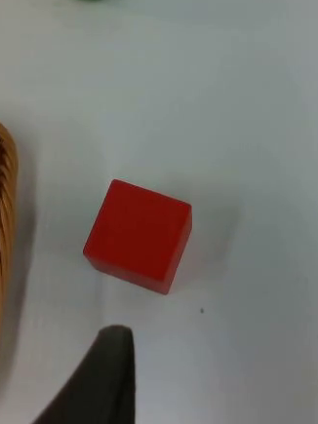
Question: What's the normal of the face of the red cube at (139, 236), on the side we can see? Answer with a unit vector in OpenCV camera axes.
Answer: x=-0.06, y=-0.31, z=-0.95

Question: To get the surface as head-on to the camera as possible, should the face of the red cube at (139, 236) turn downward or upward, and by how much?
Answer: turn it down by 16°

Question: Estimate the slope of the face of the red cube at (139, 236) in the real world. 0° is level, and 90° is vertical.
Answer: 1°

